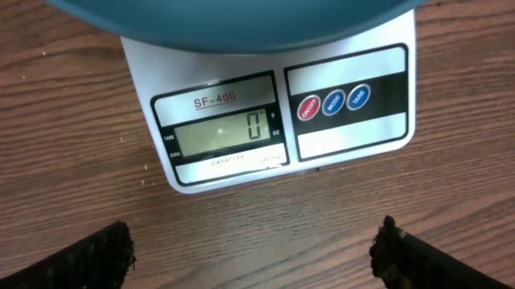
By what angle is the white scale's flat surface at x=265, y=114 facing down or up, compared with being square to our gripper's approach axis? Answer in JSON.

{"direction": "up", "degrees": 7}

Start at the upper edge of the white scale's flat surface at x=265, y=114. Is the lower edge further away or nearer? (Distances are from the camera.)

further away

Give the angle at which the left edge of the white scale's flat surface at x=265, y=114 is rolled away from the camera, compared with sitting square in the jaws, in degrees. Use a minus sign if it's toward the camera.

-4

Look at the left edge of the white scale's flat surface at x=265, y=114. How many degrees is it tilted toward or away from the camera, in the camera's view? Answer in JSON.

{"direction": "toward", "degrees": 6}

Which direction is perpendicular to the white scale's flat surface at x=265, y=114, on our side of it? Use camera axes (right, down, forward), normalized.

(0.07, 0.32, -0.94)

